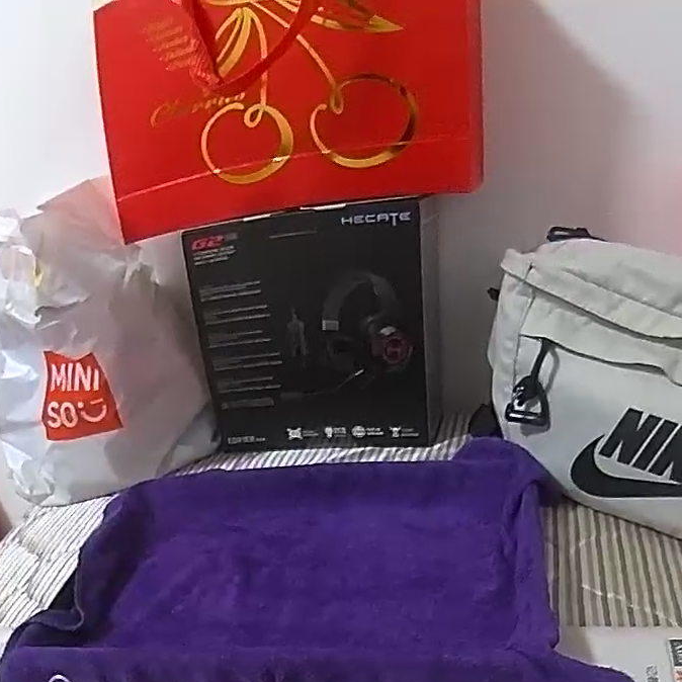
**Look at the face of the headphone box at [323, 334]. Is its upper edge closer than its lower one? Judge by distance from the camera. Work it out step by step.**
Normal (right, down, forward): [-0.25, 0.35, -0.90]
Result: yes

